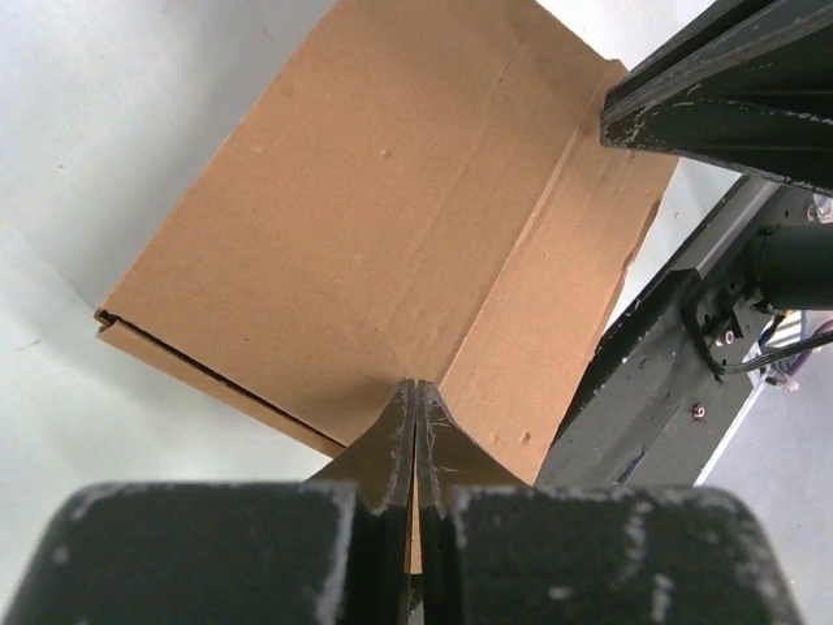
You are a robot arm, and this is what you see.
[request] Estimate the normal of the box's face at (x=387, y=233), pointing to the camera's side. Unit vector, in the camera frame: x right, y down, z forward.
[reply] x=0.36, y=-0.11, z=-0.93
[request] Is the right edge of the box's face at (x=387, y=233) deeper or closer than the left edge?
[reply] deeper
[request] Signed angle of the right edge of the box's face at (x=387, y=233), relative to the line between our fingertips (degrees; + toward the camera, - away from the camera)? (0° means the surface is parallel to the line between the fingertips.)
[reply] -21
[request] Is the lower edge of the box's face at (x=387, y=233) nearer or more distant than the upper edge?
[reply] nearer
